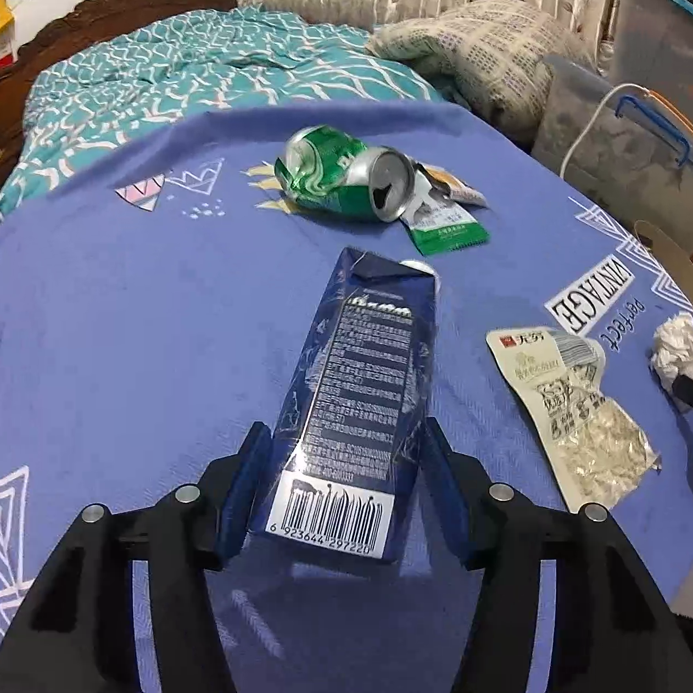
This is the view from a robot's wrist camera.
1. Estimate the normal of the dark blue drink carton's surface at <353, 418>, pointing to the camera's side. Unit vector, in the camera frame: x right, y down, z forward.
x=0.08, y=-0.52, z=-0.85
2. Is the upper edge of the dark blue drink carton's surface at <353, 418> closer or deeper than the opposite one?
Deeper
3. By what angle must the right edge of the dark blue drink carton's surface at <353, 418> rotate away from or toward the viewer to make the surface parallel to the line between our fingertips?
Turn it toward the viewer by 4°
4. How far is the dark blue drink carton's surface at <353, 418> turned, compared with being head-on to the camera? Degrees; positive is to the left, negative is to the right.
-6
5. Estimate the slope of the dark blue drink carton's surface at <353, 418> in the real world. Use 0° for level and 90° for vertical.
3°
